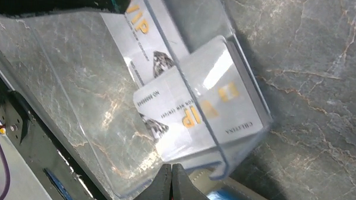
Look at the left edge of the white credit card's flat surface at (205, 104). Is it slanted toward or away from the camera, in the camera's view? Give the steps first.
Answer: Normal (right, down, forward): (-0.61, 0.20, -0.77)
Result: away
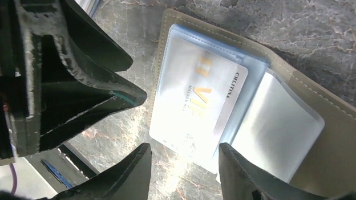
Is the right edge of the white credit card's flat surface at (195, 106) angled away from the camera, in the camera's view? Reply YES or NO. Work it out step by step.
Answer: Normal (right, down, forward): (-0.53, 0.36, -0.77)
Result: NO
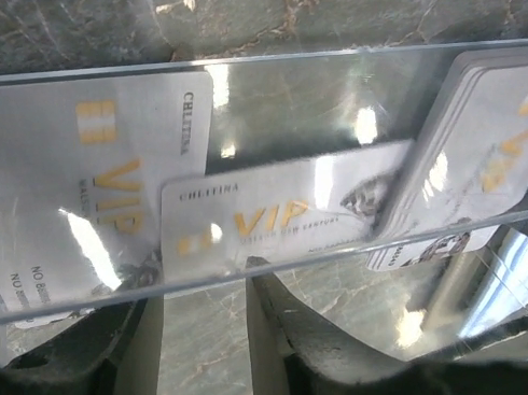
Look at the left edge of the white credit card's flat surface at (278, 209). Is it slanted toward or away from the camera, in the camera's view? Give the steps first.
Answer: Normal (right, down, forward): (0.37, 0.67, -0.64)
Result: toward
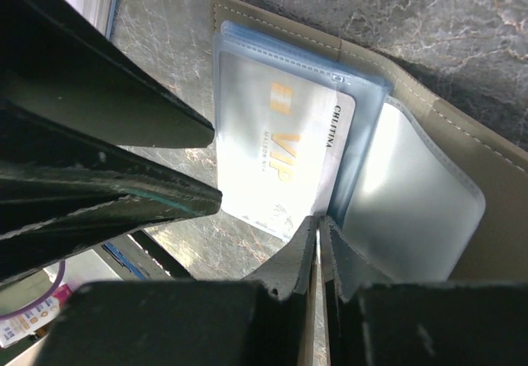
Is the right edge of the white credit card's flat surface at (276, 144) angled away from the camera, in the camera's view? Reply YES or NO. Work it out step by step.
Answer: Normal (right, down, forward): (-0.55, 0.52, -0.66)
Result: NO
